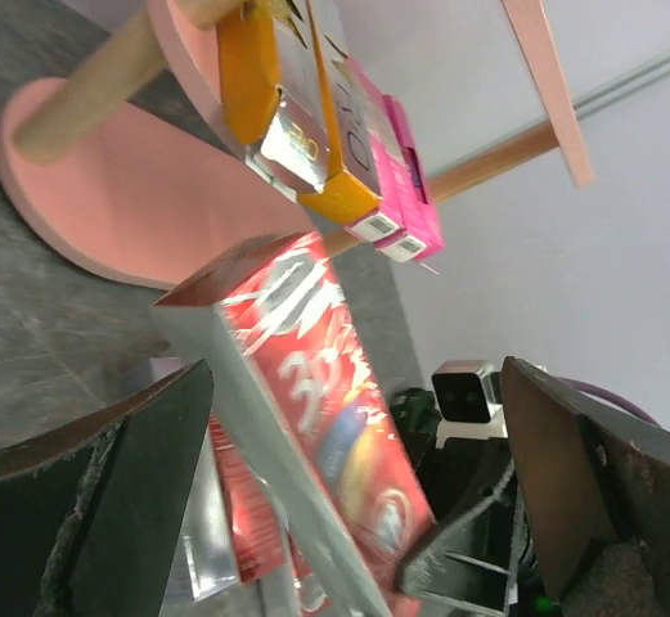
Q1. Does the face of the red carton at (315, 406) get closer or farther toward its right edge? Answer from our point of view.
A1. Farther

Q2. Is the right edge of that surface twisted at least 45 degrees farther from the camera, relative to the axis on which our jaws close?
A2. Yes

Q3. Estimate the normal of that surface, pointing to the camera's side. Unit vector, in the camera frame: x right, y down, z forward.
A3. (0.77, 0.02, -0.64)

